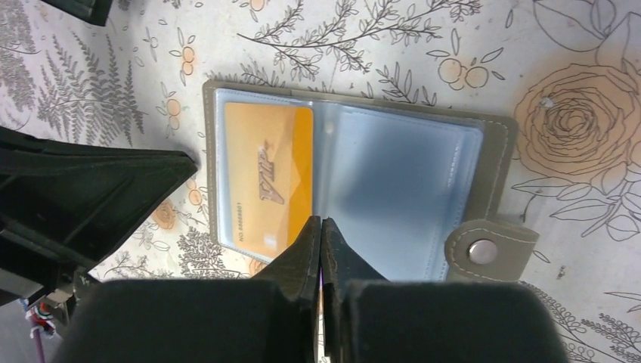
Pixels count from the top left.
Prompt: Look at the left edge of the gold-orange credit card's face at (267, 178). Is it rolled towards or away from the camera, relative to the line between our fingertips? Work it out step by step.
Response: Normal (right, down, forward): (-0.52, 0.23, -0.83)
Line between the fingertips: (1.00, -0.01, -0.02)
Result: Away from the camera.

